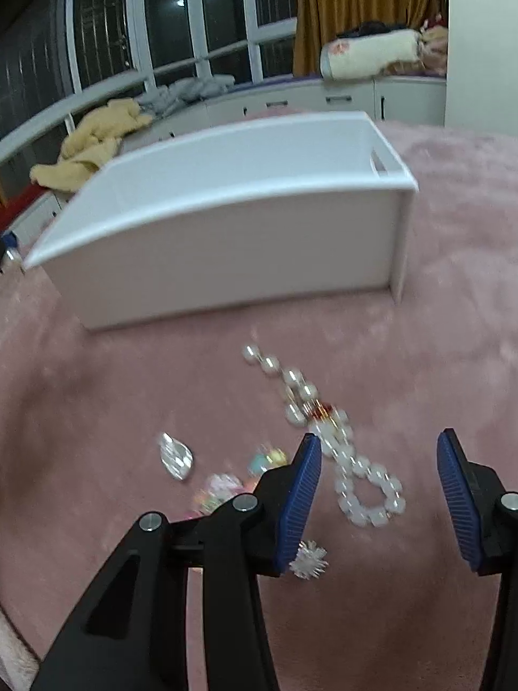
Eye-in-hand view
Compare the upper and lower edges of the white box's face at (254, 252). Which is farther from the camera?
The lower edge
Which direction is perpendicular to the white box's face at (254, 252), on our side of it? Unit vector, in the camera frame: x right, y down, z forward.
(0.01, 0.86, -0.51)
